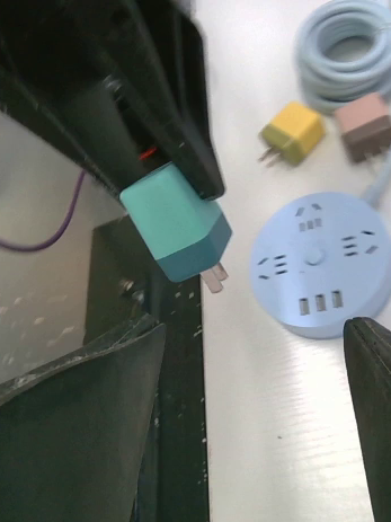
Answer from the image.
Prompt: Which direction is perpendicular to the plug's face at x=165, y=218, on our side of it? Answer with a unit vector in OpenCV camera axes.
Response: [-0.20, 0.30, -0.93]

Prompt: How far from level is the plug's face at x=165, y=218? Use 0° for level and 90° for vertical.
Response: 47°

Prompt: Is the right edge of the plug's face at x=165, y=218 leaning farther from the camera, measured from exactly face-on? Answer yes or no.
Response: No

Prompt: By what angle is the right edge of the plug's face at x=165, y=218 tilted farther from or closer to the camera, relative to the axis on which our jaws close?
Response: 3° closer

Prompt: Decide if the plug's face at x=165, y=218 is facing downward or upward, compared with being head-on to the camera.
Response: Down

